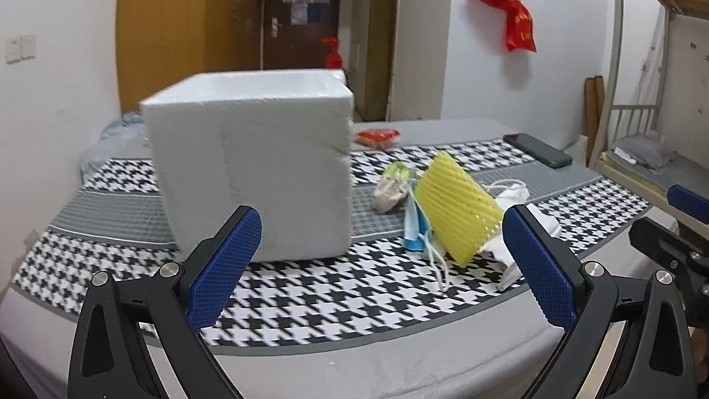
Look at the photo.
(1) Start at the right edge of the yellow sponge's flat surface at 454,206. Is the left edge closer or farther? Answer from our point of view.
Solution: farther
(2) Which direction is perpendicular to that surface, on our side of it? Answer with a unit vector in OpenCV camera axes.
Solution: (-0.86, -0.15, -0.48)
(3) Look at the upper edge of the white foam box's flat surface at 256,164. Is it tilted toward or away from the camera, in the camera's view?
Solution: toward the camera
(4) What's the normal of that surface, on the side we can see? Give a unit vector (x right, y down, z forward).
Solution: (0.25, 0.52, -0.82)
